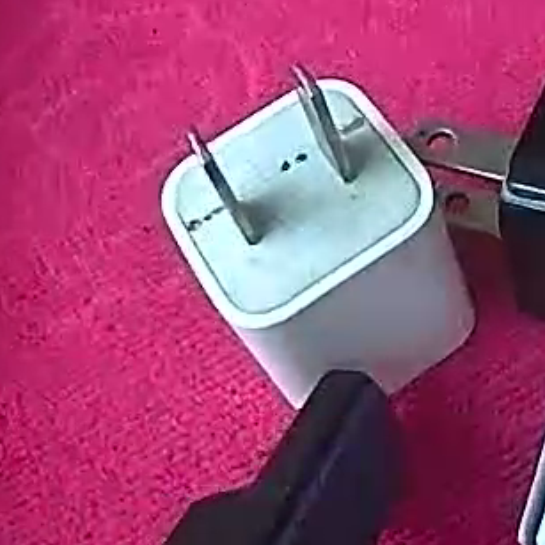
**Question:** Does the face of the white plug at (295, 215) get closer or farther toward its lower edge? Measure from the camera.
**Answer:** Closer

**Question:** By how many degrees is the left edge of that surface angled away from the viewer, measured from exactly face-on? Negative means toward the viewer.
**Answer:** 16

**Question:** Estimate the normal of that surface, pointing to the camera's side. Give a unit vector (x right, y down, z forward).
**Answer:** x=-0.27, y=-0.44, z=-0.86

